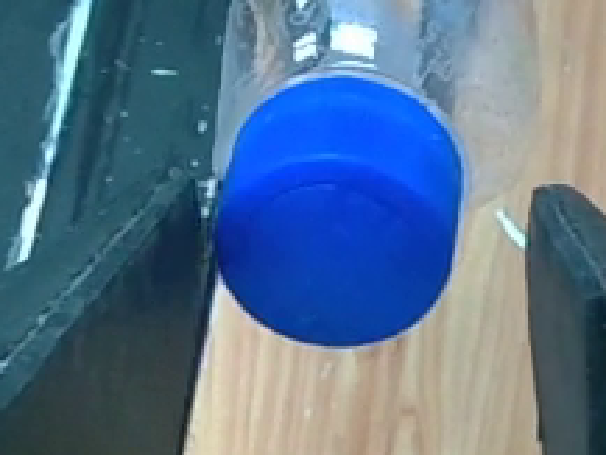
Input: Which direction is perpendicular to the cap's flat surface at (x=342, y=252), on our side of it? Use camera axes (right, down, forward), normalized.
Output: [-0.16, 0.54, -0.83]
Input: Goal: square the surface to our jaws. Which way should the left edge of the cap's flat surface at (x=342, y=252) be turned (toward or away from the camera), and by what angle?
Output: Turn it 4° toward the camera
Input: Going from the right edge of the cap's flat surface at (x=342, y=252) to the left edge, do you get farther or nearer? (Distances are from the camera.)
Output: Farther
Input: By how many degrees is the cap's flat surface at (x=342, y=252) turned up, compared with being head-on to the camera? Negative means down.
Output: -34
